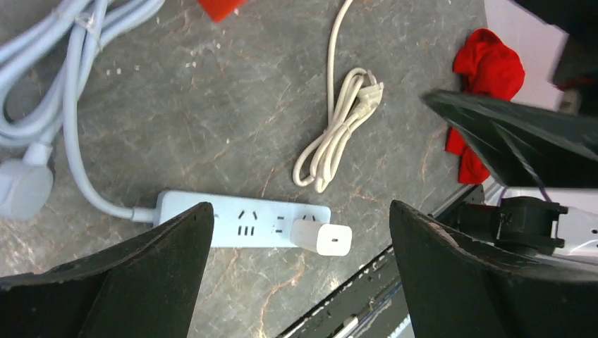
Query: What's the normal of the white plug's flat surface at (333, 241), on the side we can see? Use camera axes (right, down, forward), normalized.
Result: [0.59, 0.02, -0.81]
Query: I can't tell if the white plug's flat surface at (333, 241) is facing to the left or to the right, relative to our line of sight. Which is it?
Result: Right
